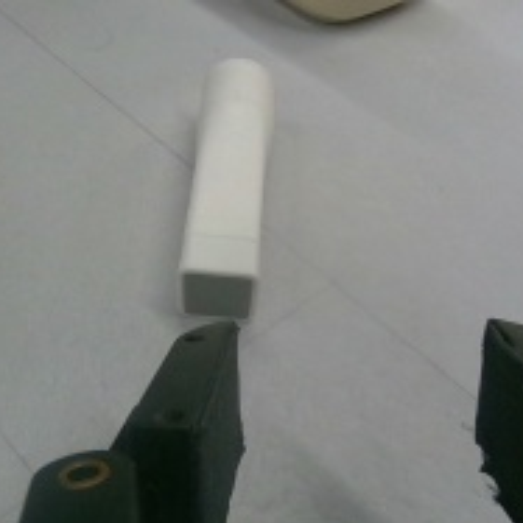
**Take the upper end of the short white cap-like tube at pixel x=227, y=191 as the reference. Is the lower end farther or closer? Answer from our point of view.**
closer

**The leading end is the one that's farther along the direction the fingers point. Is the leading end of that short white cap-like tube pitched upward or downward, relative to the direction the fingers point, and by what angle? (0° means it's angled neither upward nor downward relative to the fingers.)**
up by 38 degrees

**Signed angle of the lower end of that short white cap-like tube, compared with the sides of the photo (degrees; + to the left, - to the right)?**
6

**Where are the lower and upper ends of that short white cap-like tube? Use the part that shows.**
x=214, y=314 and x=241, y=58

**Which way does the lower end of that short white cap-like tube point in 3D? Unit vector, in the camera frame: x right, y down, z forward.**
x=-0.04, y=0.76, z=-0.65

